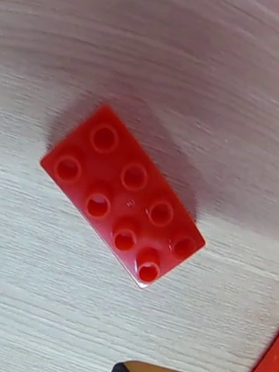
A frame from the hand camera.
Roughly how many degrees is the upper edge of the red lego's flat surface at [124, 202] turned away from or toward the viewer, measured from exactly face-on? toward by 15 degrees
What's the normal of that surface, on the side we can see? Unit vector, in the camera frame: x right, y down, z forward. (0.14, 0.22, -0.97)
